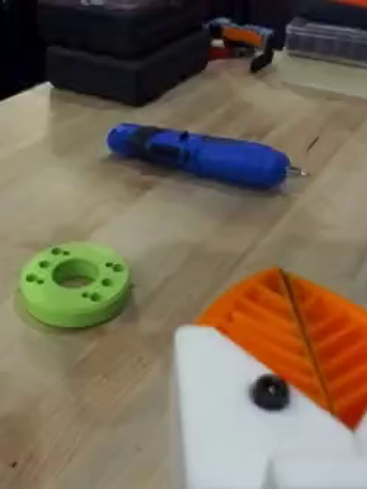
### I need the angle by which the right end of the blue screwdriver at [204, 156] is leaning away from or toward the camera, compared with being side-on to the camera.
19 degrees toward

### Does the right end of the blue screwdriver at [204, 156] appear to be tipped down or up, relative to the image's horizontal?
Down

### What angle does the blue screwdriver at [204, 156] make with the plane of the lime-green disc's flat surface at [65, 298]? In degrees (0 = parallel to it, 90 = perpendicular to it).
1 degree

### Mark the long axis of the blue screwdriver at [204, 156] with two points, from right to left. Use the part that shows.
[302, 177] and [108, 135]

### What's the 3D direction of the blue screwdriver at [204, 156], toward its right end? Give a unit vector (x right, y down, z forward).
[0.91, 0.26, -0.32]

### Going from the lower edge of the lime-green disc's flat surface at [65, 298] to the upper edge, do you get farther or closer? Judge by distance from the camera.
Farther

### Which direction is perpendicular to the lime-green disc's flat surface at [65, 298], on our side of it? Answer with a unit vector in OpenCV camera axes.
[0.04, -0.81, -0.59]

